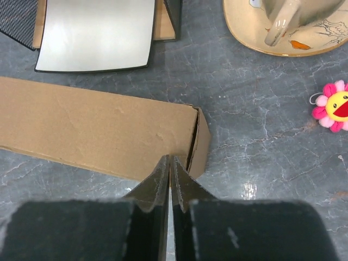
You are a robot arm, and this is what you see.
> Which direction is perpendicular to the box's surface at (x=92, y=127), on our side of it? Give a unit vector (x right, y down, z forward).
(-0.18, -0.17, -0.97)
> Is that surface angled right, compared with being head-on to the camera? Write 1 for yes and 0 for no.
0
